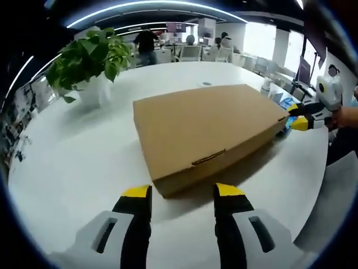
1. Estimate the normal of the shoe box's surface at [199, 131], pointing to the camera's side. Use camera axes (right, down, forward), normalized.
[-0.02, -0.70, -0.71]
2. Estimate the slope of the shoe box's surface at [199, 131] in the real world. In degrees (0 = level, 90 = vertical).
1 deg
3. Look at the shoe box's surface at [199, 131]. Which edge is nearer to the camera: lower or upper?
The lower edge
